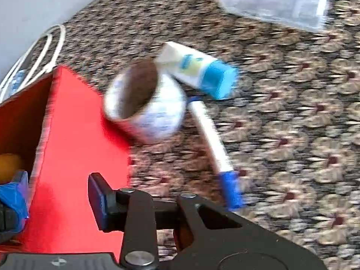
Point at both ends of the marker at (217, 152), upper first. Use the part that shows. (193, 97) and (237, 209)
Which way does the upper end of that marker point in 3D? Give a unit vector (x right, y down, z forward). (-0.29, -0.77, 0.57)
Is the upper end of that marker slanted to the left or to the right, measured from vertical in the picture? left
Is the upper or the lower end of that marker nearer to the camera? lower
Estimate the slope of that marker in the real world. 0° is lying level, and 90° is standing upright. 0 degrees
